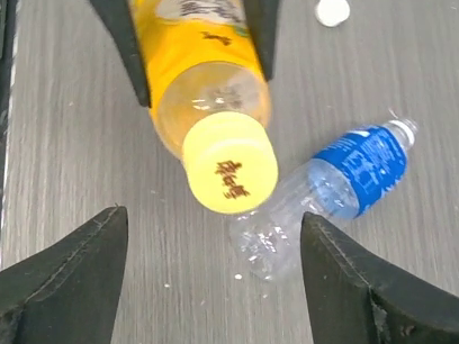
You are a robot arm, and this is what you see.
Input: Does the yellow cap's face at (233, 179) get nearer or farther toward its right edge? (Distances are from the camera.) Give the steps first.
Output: Normal (right, down, forward): x=0.15, y=0.48, z=-0.86
Result: farther
